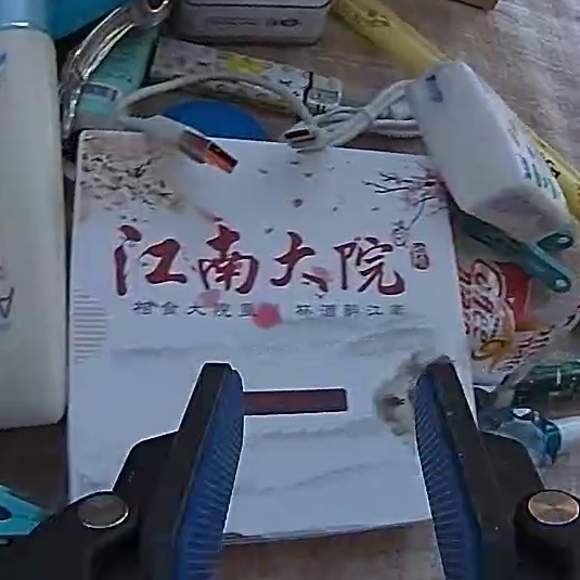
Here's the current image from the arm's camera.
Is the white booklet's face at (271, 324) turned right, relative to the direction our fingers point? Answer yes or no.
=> Yes
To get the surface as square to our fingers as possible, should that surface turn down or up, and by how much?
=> Turn it down by 39°
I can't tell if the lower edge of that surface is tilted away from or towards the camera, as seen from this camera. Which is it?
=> Towards
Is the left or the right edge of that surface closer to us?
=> Left
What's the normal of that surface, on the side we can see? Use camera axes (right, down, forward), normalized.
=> x=0.28, y=-0.27, z=-0.92
